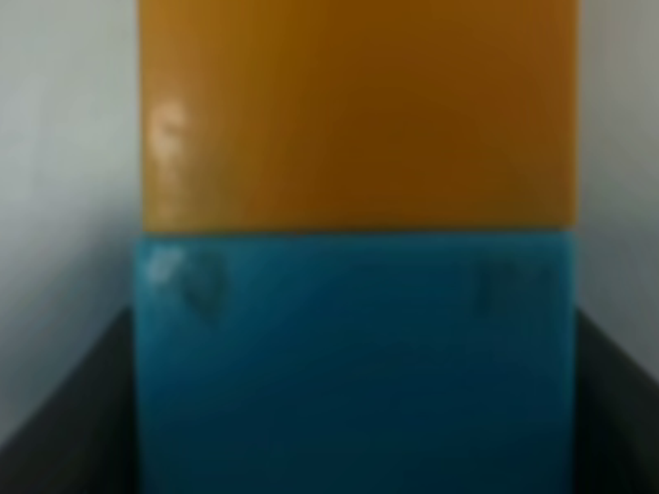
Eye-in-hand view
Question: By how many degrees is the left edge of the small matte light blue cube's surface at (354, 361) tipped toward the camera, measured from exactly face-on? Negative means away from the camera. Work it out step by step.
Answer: Normal (right, down, forward): x=0.04, y=0.20, z=-0.98
Result: 4

